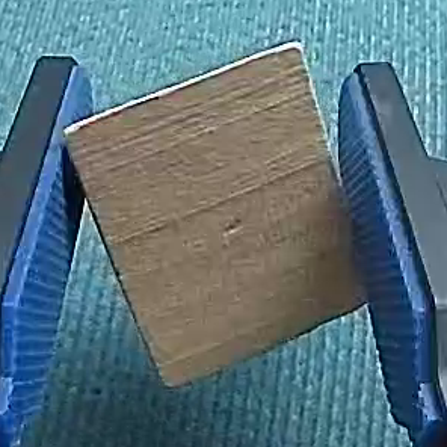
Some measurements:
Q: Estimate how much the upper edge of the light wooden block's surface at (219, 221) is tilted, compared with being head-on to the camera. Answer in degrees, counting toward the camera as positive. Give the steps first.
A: Normal (right, down, forward): x=0.20, y=0.31, z=-0.93
Result: 18
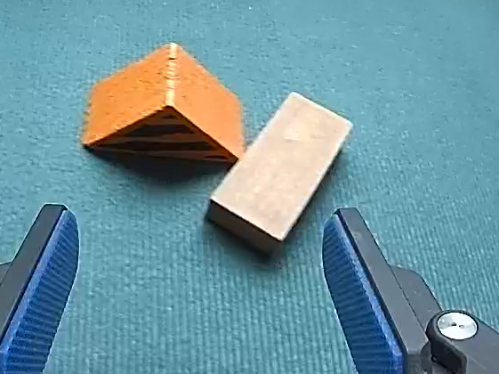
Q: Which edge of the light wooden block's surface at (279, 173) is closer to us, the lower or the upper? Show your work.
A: Normal (right, down, forward): x=0.21, y=-0.52, z=-0.83
Result: The lower edge.
